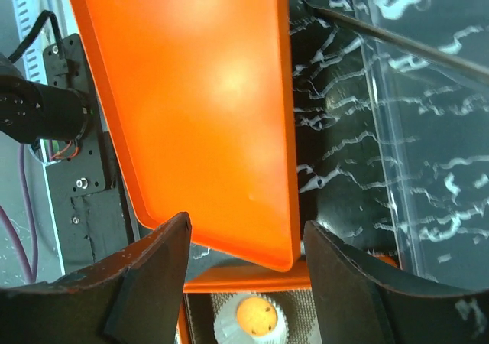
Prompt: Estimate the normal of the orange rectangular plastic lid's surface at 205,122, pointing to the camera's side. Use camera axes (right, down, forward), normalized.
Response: x=-0.56, y=0.29, z=-0.78

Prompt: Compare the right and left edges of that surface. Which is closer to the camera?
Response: The right edge

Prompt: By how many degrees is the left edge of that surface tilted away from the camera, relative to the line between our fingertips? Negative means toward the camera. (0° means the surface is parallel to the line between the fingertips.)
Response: 33

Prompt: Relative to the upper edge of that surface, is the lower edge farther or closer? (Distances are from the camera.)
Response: Farther

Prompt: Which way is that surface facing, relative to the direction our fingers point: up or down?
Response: Up

